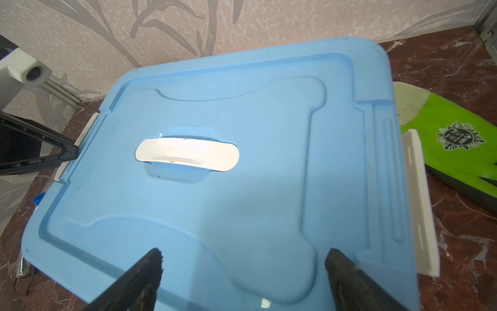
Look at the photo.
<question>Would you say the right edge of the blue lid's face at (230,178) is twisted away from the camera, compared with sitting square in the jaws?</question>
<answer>no</answer>
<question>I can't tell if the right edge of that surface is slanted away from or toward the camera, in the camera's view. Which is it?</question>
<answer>toward</answer>
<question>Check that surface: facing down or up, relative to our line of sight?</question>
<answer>up</answer>
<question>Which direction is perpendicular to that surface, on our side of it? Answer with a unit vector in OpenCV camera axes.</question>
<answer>(-0.28, -0.44, -0.85)</answer>
